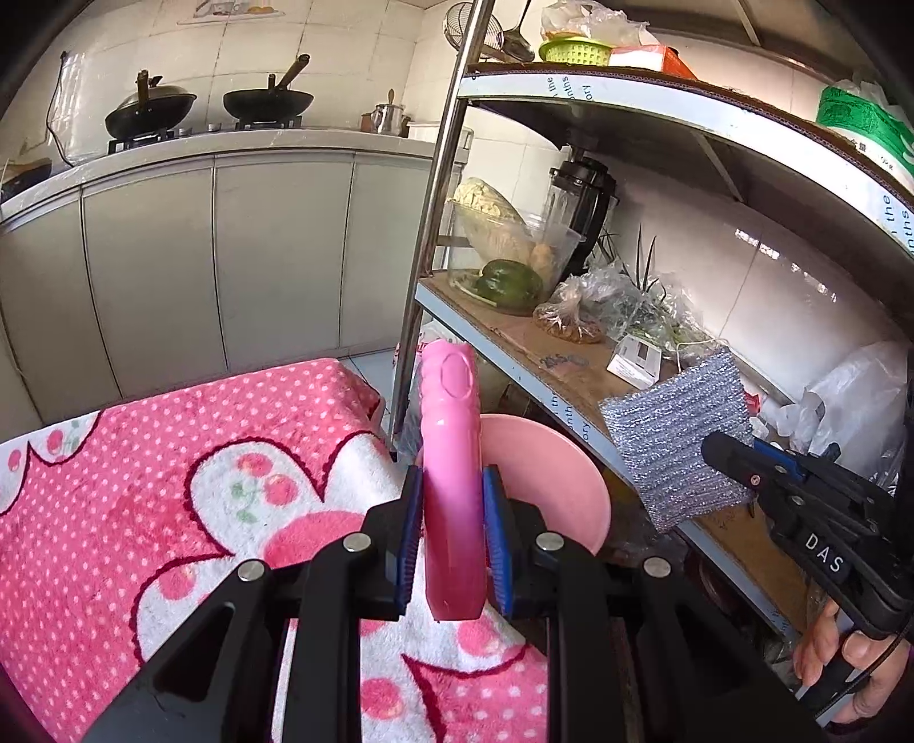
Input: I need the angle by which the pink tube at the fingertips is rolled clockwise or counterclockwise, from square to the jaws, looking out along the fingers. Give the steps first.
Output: Ends: upper 446,339; lower 459,620
Axis, lower to upper (right, down, forward): (-0.05, -0.87, 0.50)
Fingers: (-0.02, -0.22, 0.98)
Result: counterclockwise by 4 deg
